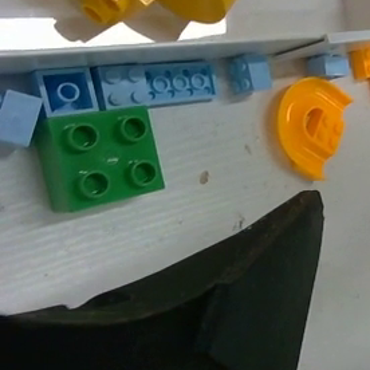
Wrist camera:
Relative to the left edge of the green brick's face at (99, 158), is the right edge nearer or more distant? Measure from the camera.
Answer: more distant
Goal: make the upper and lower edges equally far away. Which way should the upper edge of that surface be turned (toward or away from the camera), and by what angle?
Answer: turn it 4 degrees toward the camera
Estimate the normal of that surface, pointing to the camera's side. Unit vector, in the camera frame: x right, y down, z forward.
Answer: [0.41, -0.03, -0.91]
